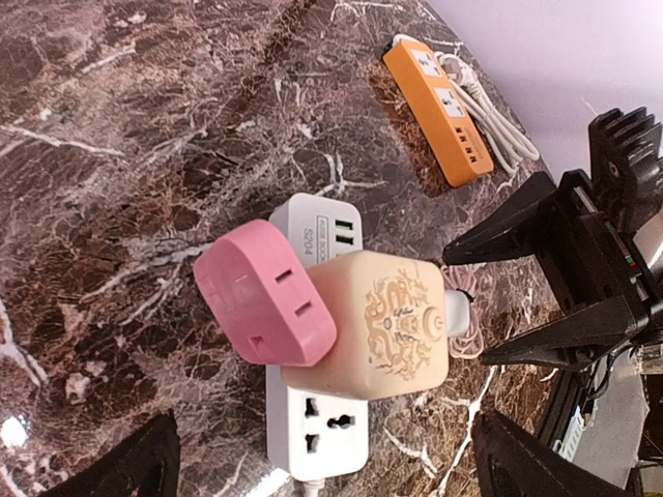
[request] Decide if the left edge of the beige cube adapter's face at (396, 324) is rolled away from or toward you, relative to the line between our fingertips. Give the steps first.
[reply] Normal (right, down, forward): x=0.58, y=-0.23, z=-0.78
Line between the fingertips: x=1.00, y=-0.02, z=0.01
Result: Toward me.
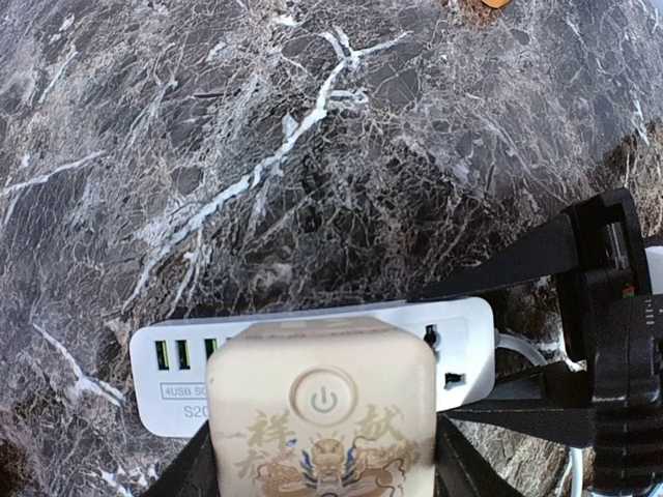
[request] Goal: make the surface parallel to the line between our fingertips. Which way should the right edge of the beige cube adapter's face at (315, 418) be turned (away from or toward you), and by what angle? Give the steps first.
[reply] Normal (right, down, forward): x=0.08, y=-0.14, z=-0.99
Line between the fingertips: x=1.00, y=-0.02, z=0.01
Result: Turn it toward me by 4 deg.
